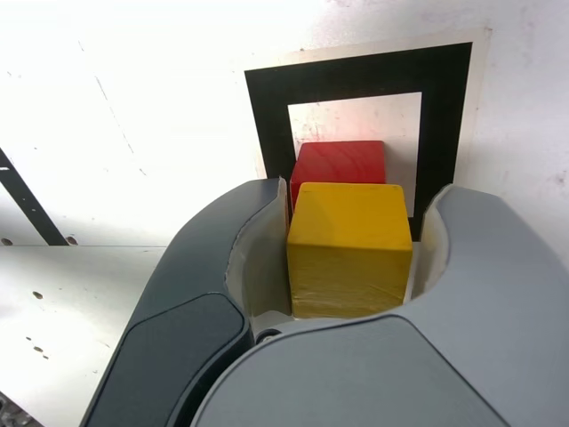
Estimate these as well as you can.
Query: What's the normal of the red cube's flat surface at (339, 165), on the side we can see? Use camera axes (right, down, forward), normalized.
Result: x=-0.12, y=-0.78, z=-0.62
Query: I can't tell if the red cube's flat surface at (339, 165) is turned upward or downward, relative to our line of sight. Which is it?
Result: Up
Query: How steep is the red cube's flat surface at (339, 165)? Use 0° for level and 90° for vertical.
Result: 88°
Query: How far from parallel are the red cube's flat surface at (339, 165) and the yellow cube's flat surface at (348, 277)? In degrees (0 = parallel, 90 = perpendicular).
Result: 79°
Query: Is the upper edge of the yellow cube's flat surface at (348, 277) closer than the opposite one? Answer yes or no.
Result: Yes
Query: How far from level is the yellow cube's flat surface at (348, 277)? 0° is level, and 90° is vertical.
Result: 9°
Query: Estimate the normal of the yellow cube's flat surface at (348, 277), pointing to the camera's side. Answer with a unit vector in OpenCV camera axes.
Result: x=-0.21, y=0.47, z=-0.86
